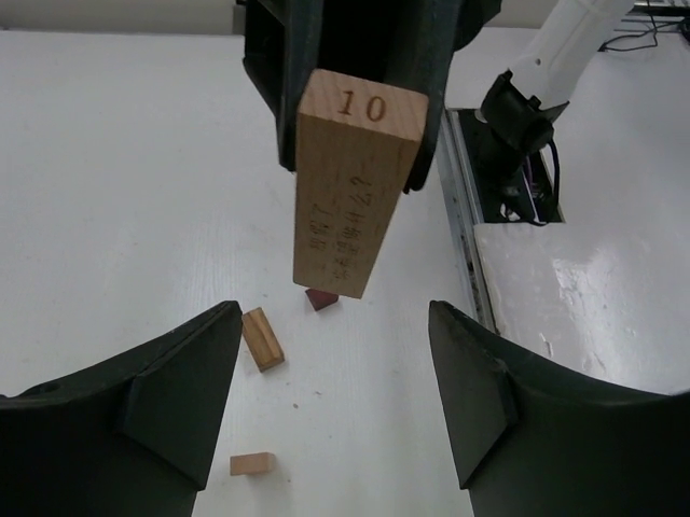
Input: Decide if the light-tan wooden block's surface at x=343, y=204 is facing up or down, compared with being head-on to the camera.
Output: down
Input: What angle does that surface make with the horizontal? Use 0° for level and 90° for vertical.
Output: 83 degrees
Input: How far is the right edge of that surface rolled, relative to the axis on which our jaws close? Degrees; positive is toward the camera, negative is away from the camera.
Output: 11
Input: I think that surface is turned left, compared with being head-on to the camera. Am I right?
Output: yes
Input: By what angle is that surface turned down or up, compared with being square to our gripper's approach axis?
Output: down by 5 degrees
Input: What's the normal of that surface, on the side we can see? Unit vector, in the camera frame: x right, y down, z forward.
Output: x=-0.18, y=0.81, z=-0.56
